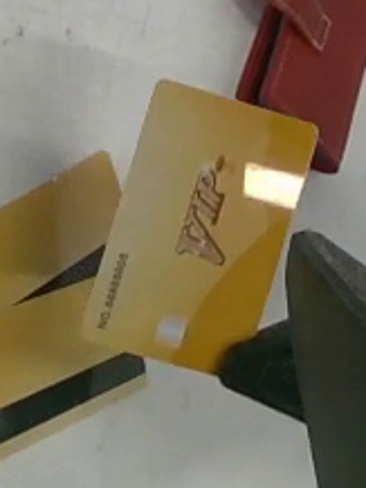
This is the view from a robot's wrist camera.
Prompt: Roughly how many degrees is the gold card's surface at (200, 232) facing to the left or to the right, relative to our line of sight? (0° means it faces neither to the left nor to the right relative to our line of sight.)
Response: right by 7 degrees

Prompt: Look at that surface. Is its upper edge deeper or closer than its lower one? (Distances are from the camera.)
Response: closer

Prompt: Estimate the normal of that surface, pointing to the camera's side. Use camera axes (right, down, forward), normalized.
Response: x=0.11, y=0.18, z=-0.98

